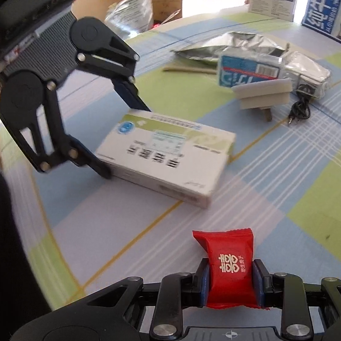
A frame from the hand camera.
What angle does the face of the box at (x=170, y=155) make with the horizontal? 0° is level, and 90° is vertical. 5°
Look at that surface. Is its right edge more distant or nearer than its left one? Nearer
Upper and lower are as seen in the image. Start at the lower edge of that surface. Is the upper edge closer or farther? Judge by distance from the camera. Farther
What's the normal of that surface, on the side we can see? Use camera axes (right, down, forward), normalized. [-0.17, -0.50, -0.85]
